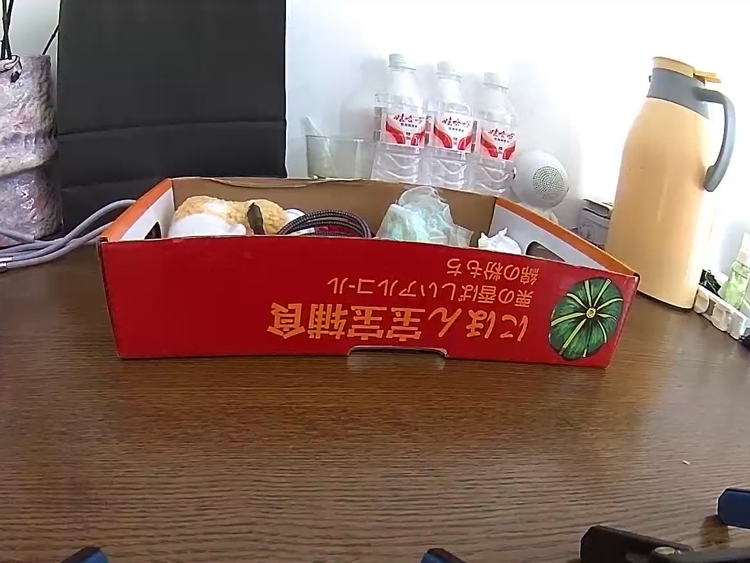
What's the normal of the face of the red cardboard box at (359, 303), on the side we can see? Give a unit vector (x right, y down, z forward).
x=0.21, y=0.40, z=-0.89
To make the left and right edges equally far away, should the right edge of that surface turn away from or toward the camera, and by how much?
Turn it toward the camera by 12 deg.
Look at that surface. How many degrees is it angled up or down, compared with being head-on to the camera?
Down by 27 deg.
